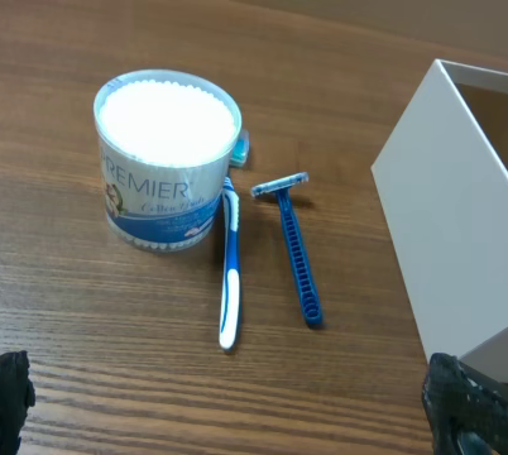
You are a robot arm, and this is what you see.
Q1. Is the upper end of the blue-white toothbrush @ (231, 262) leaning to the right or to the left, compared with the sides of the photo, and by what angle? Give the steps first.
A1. Ends: upper (231, 177); lower (230, 350)
Result: 1 degree right.

